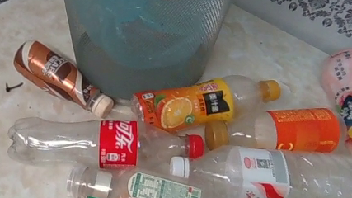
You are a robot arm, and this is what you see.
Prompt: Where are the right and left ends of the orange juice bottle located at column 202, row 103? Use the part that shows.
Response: column 280, row 89 and column 133, row 116

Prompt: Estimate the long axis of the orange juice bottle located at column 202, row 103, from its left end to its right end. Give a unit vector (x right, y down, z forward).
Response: (0.91, -0.17, 0.37)

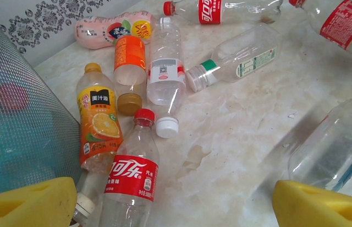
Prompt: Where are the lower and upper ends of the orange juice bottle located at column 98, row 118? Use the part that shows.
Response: column 103, row 173 and column 93, row 63

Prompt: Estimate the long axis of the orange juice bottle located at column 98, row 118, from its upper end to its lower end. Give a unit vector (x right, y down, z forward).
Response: (0.28, 0.78, -0.57)

